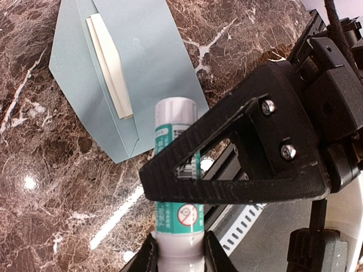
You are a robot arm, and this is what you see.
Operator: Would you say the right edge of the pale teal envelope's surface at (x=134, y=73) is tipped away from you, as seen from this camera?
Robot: yes
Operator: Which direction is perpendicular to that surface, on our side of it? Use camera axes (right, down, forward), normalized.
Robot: (0.41, 0.04, -0.91)
